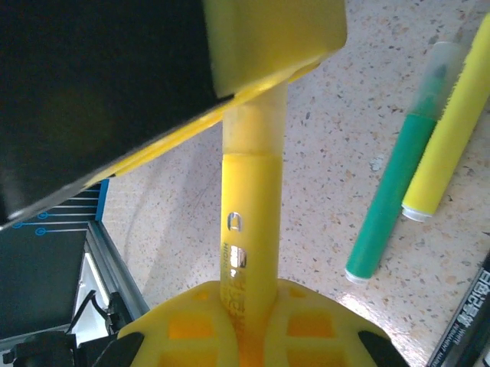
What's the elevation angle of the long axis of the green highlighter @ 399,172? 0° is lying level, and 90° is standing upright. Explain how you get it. Ends: upper 453,42; lower 353,282
Axis, lower to upper (right, down, forward): [0.28, -0.94, -0.20]
Up: [-0.75, -0.05, -0.66]
Result: 2°
